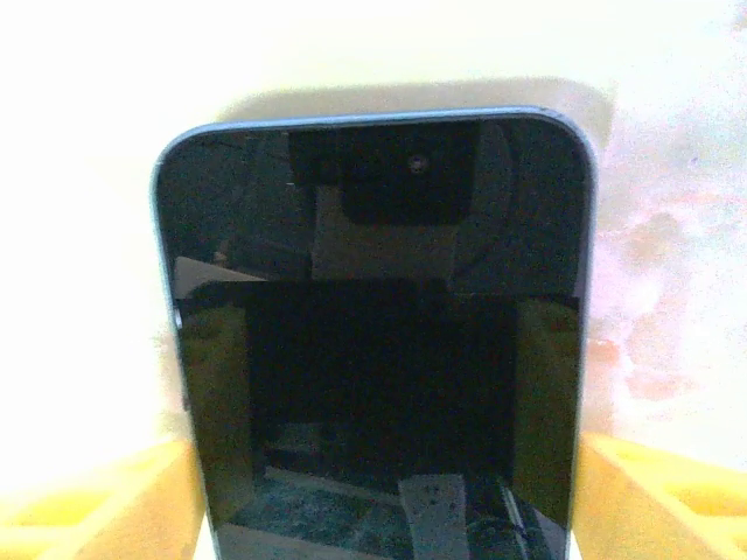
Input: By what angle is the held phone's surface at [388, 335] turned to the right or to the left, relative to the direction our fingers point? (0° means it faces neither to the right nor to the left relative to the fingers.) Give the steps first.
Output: Normal (right, down, forward): (-0.02, 0.26, -0.97)
Fingers: (0.01, -0.42, 0.91)
Result: 0 degrees
